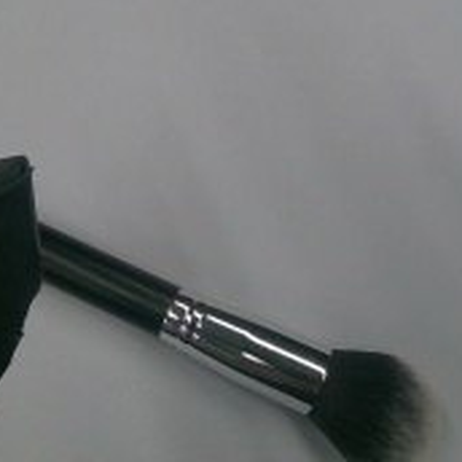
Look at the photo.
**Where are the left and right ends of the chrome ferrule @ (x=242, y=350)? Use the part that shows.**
(x=166, y=313) and (x=321, y=388)

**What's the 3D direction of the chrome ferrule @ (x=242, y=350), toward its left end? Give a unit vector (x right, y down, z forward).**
[-0.91, -0.41, 0.11]

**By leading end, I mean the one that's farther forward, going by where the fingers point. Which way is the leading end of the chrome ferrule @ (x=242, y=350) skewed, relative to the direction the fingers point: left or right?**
left

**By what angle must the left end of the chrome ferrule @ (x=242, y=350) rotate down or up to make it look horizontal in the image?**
turn it down by 26 deg

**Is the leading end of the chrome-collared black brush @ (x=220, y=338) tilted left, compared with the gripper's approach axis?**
yes

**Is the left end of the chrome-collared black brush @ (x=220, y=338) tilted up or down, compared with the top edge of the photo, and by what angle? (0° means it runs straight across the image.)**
up by 25 deg

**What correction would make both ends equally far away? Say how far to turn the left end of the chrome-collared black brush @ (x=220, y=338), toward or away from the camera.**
turn it toward the camera by 4 deg

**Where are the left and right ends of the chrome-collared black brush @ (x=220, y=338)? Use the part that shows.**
(x=30, y=246) and (x=424, y=434)

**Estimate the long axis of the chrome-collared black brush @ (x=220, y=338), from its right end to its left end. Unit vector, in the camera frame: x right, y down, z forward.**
[-0.91, -0.40, 0.12]

